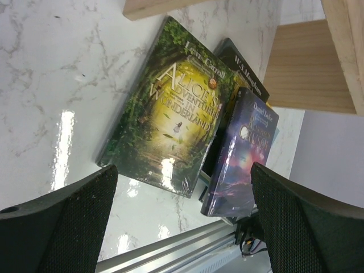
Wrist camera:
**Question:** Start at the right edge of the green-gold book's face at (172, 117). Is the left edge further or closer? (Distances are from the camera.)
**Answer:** closer

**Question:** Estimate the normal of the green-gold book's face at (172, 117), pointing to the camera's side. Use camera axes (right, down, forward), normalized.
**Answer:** x=0.55, y=0.09, z=-0.83

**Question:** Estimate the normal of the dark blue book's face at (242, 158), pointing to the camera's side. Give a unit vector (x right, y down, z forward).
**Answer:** x=0.67, y=0.17, z=-0.72

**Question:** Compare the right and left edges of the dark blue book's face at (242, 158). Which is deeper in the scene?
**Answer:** right

